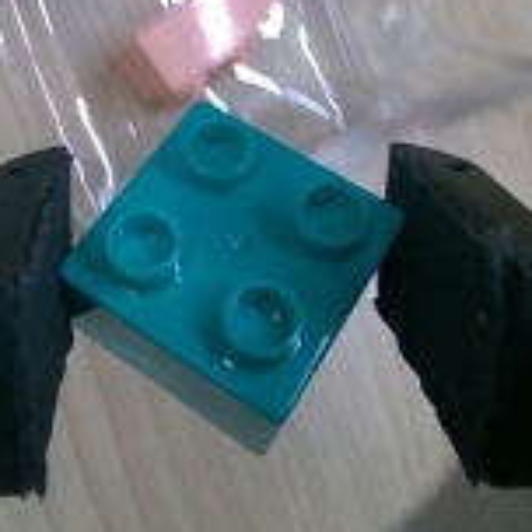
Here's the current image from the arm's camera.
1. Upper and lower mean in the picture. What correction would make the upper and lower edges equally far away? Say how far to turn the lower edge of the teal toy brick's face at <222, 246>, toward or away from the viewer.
turn it 21° away from the viewer
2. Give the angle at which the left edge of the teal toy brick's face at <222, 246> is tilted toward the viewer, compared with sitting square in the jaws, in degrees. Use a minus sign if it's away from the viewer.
2
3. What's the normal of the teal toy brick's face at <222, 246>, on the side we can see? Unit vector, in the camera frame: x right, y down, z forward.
[0.15, -0.34, -0.93]
